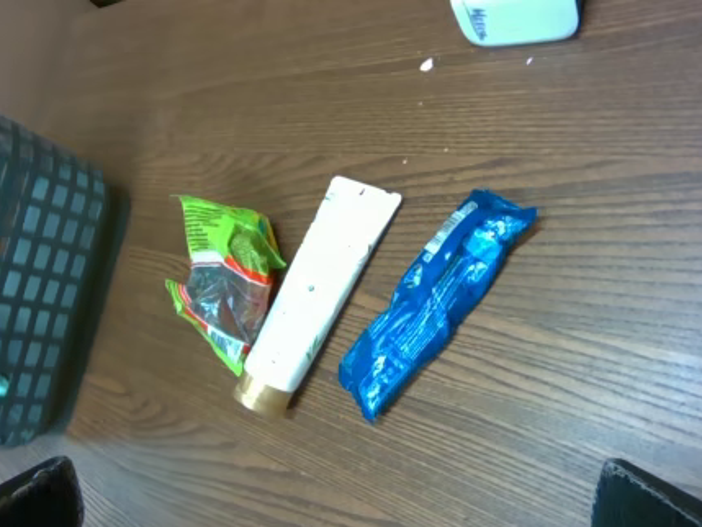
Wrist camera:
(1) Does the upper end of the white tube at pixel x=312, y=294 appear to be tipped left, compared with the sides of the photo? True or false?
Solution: false
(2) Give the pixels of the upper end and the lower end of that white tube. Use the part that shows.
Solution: x=374, y=181 and x=250, y=408
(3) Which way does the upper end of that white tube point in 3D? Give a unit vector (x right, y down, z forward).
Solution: x=0.47, y=-0.87, z=0.16
